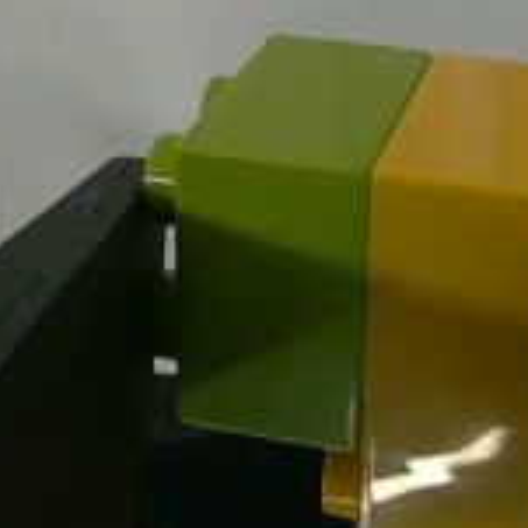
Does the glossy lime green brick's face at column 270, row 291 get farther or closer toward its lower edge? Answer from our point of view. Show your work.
Normal (right, down, forward): x=-0.29, y=0.46, z=-0.84
Result: farther
